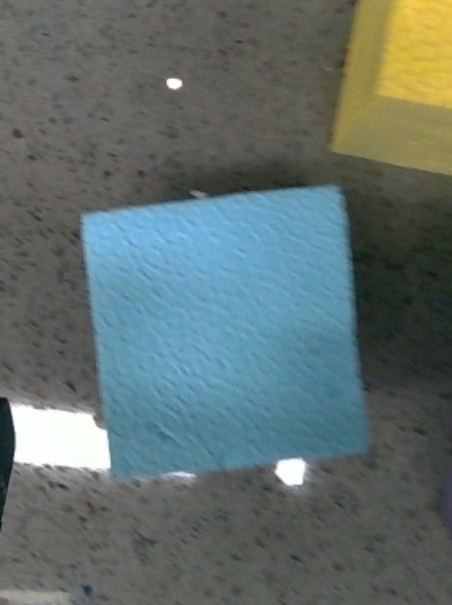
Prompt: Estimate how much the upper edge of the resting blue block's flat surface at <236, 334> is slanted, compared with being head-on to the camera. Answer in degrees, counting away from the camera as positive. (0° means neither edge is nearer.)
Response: -5

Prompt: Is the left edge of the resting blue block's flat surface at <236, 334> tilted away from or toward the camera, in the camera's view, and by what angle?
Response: 0°.

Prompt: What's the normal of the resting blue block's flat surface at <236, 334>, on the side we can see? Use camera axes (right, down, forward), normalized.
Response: [-0.01, 0.03, -1.00]

